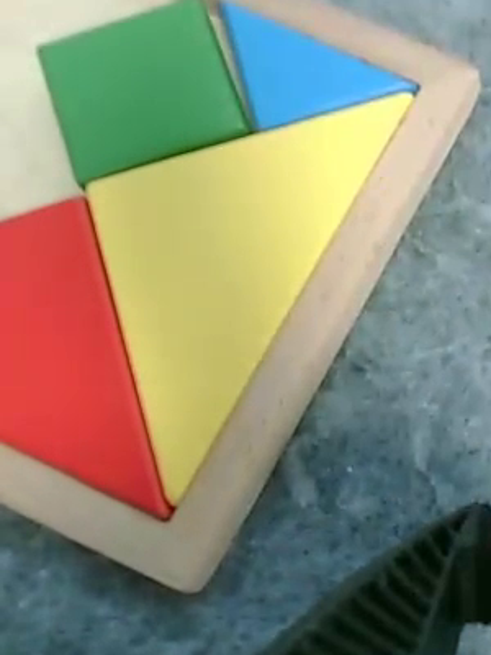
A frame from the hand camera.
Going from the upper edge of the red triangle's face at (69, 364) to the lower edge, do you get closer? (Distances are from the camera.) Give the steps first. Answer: Normal (right, down, forward): x=-0.32, y=-0.31, z=-0.90
Result: Yes
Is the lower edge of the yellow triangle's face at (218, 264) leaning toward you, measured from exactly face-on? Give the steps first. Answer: Normal (right, down, forward): x=-0.30, y=-0.31, z=-0.90
Result: Yes
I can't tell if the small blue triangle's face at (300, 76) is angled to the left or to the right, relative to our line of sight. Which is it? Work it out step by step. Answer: Normal (right, down, forward): x=-0.30, y=-0.34, z=-0.89
Result: Left
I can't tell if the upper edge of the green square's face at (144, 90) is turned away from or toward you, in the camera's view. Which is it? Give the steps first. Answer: Normal (right, down, forward): x=-0.32, y=-0.32, z=-0.89
Result: Away
